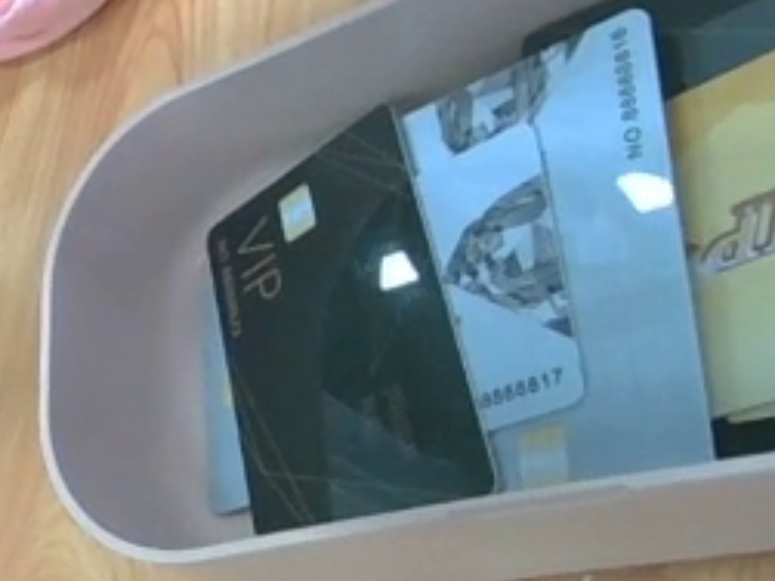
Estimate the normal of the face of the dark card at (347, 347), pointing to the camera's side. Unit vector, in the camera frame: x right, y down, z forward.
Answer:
x=-0.66, y=-0.28, z=-0.70
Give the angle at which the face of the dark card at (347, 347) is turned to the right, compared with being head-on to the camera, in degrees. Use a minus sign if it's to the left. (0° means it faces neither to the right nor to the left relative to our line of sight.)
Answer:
-44
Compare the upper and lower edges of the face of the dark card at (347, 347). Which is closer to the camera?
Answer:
lower
